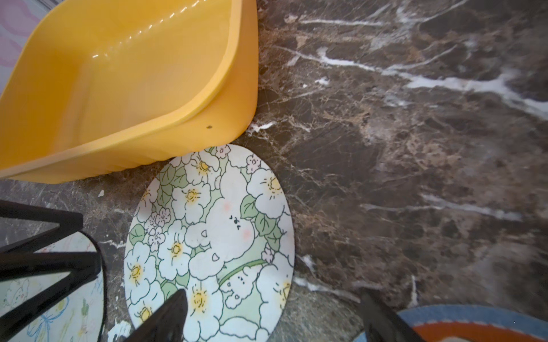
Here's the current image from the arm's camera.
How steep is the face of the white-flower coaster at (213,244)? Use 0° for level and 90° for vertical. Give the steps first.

Normal (right, down, forward): x=-0.33, y=-0.29, z=-0.90
Up: x=-0.32, y=-0.29, z=-0.90
Result: 0°

